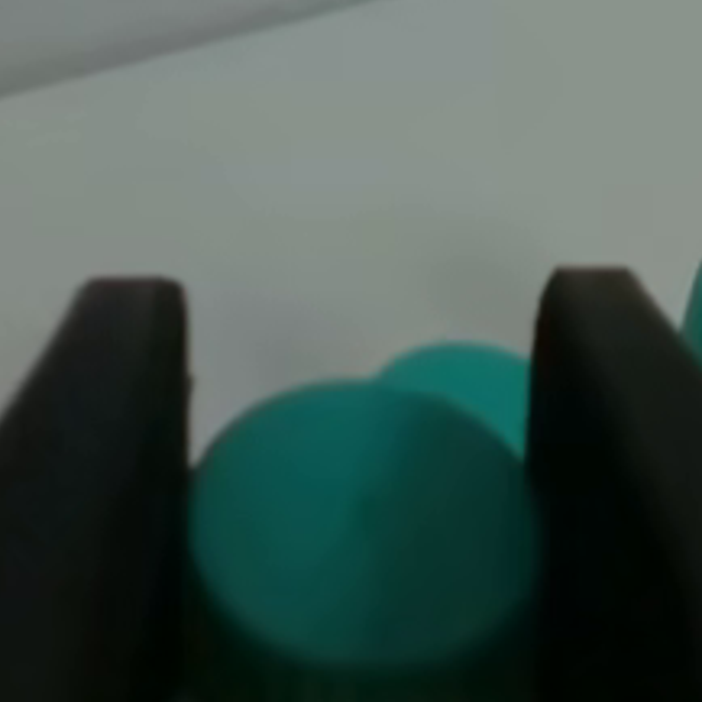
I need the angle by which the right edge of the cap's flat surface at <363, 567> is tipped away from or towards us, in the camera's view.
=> away from us by 7 deg
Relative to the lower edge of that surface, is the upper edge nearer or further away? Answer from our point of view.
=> further away
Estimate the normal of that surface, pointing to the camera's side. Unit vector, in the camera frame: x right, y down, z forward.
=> x=0.10, y=-0.68, z=-0.73
